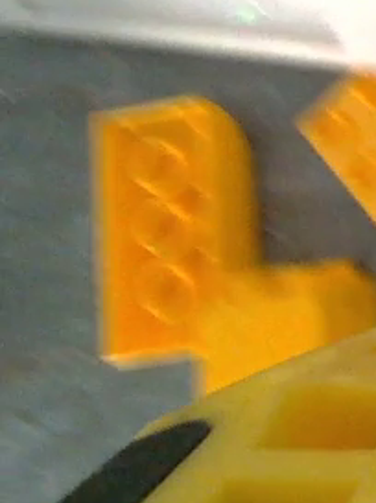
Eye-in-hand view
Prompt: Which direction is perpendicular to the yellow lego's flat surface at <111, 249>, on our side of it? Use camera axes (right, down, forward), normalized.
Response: (-0.53, 0.03, -0.85)

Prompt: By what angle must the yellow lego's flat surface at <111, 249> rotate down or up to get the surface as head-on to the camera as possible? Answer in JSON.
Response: {"turn": "up", "degrees": 1}

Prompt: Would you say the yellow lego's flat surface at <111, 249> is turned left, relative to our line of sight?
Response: Yes

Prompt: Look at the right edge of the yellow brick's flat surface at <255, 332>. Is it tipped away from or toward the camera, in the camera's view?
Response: Toward

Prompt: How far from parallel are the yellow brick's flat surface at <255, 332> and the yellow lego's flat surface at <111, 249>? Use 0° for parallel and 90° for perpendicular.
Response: 5 degrees

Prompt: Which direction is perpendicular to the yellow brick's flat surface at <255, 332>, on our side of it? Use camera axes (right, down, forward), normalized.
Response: (-0.60, 0.04, -0.80)

